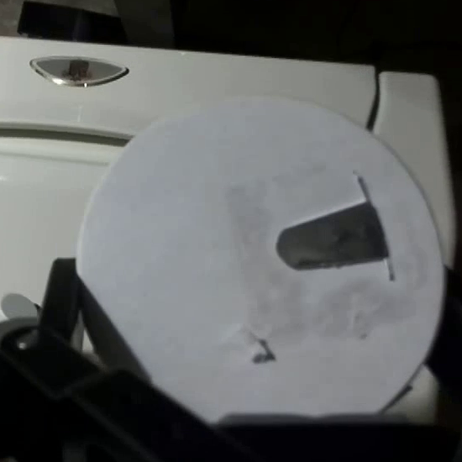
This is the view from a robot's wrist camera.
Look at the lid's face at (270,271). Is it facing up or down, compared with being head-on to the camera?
Up

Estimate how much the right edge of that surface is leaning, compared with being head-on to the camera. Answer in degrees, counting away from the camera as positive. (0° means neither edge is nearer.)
5

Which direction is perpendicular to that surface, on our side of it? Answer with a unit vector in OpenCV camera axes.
[0.03, -0.21, -0.98]

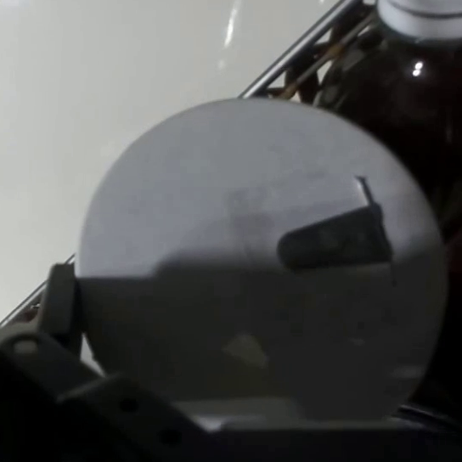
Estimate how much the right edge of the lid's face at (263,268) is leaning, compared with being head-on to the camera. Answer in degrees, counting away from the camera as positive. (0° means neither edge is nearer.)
0

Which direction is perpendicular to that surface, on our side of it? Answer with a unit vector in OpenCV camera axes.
[-0.04, -0.04, -1.00]

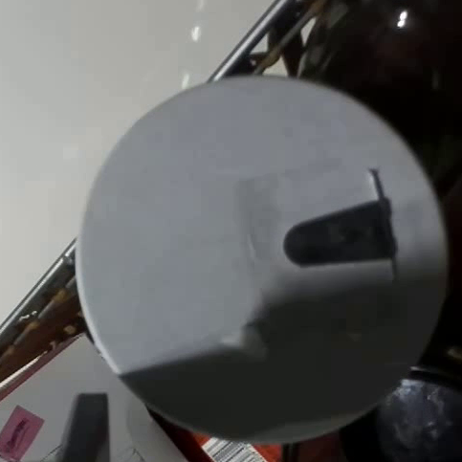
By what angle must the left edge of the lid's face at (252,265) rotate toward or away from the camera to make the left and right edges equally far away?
Turn it 4° away from the camera

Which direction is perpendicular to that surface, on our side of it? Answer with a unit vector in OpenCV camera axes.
[0.04, -0.09, -1.00]

